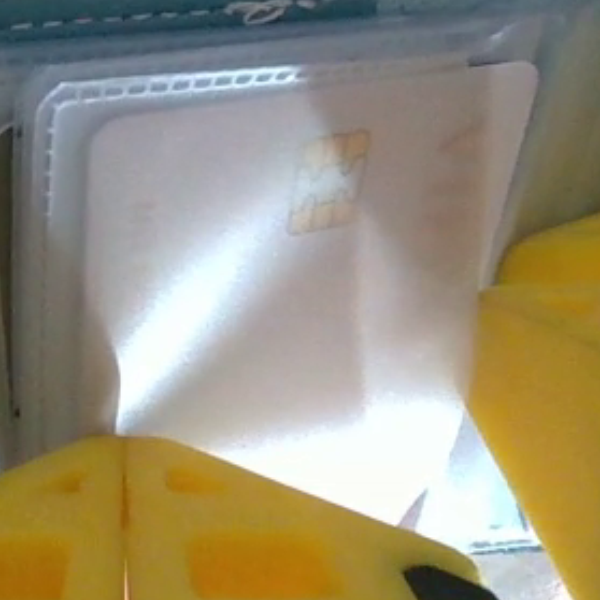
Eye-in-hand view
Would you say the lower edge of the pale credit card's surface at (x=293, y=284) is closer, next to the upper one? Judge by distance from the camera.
no
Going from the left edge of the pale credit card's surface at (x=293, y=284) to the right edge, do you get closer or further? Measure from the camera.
further
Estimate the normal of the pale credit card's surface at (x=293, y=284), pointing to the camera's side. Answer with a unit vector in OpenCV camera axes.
(0.55, 0.50, -0.67)
